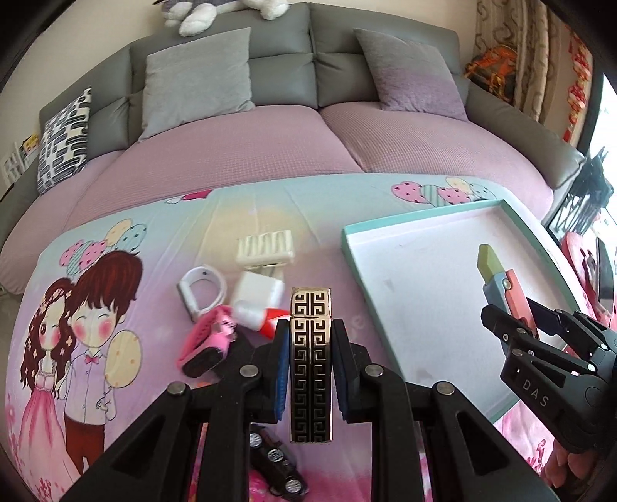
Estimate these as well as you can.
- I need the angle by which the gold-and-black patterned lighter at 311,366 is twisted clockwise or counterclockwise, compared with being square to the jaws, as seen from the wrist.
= 1° clockwise
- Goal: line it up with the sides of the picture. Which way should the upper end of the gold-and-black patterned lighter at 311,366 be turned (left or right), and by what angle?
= Turn it 1° left
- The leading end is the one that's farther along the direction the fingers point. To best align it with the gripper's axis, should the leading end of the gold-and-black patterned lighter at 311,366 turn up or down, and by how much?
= Turn it 50° down
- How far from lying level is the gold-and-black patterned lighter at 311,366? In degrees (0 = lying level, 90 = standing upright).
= 12°
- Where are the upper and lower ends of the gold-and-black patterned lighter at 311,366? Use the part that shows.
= 312,287 and 309,443
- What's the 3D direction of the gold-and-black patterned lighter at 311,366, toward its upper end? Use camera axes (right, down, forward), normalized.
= (0.02, -0.88, 0.47)
